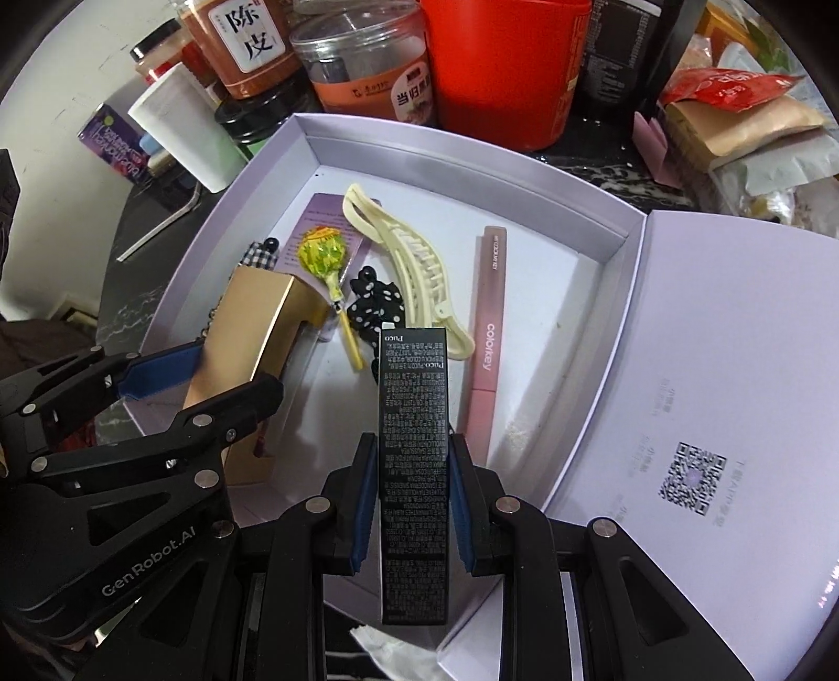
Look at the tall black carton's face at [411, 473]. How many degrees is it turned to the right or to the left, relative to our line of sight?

2° to the left

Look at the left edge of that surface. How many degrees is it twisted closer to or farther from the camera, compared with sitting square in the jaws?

2° farther from the camera

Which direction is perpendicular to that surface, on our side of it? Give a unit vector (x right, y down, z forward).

[-0.01, -0.35, -0.94]

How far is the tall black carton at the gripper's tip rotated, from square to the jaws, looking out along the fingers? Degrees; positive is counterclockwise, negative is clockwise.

0

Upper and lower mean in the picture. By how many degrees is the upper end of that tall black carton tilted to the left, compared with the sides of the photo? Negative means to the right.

0

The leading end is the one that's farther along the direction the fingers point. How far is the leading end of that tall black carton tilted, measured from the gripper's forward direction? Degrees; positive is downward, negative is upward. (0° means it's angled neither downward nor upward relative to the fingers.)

-57

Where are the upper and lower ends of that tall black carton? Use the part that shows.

[413, 328] and [415, 626]

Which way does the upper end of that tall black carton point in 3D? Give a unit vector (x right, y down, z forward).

[-0.01, -0.93, 0.36]

